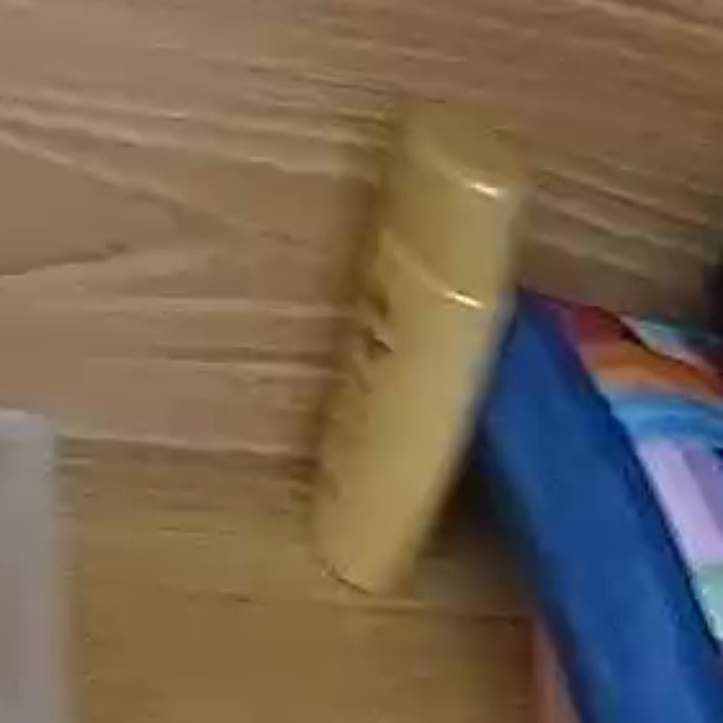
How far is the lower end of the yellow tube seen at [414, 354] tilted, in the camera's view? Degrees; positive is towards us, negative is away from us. -26
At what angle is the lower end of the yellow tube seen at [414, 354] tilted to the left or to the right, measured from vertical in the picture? left by 14 degrees
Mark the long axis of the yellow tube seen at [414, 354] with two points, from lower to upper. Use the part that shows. [347, 591] and [466, 114]
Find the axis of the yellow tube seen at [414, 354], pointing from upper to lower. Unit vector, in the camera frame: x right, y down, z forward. (-0.23, 0.87, 0.44)
